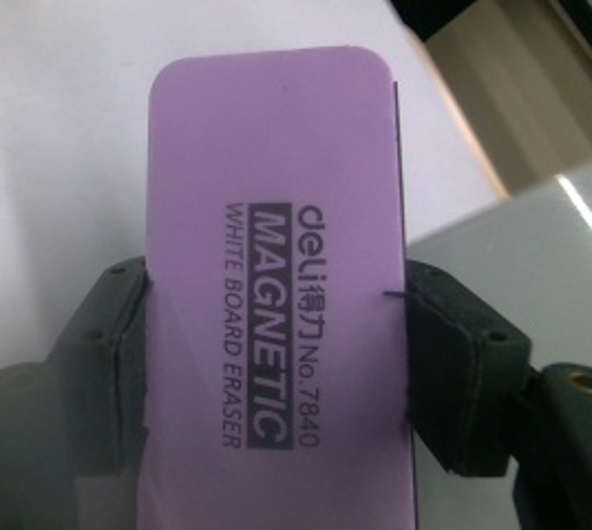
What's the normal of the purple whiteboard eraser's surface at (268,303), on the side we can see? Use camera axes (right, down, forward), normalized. x=0.02, y=-0.13, z=-0.99
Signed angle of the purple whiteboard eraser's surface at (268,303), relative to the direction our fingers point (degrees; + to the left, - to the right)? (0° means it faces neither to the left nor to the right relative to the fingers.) 8
